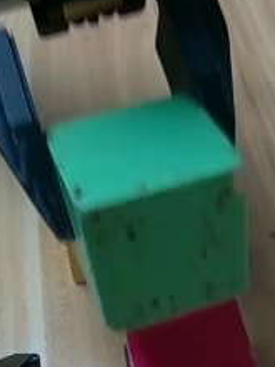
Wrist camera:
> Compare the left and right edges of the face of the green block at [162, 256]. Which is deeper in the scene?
The right edge.
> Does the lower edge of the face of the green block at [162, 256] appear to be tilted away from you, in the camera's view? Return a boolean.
True
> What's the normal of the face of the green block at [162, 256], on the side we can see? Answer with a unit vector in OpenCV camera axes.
[0.27, 0.44, -0.86]
